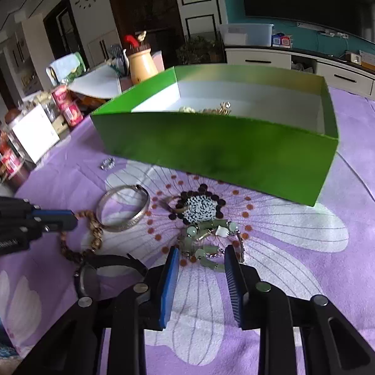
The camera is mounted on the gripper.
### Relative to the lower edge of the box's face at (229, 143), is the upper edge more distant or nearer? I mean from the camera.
nearer

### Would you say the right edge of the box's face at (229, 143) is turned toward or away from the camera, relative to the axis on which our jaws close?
toward

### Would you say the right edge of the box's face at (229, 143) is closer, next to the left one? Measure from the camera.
yes

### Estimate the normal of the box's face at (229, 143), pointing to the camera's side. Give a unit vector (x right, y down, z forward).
x=-0.49, y=0.71, z=-0.50

